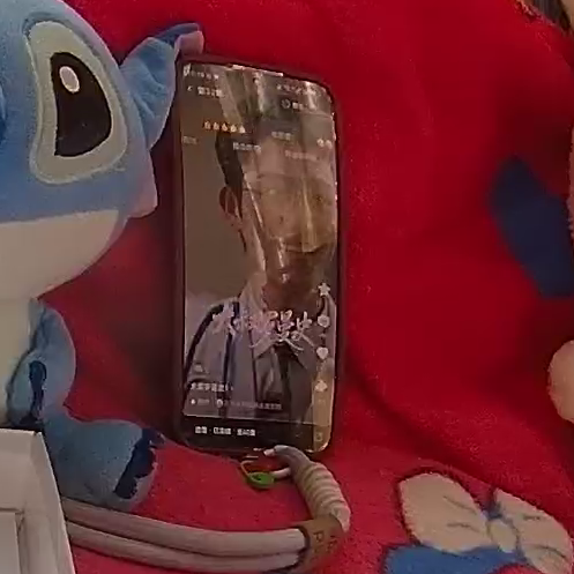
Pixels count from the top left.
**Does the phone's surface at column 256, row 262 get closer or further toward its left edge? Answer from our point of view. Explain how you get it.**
Normal (right, down, forward): [0.42, 0.01, -0.91]
Result: Closer

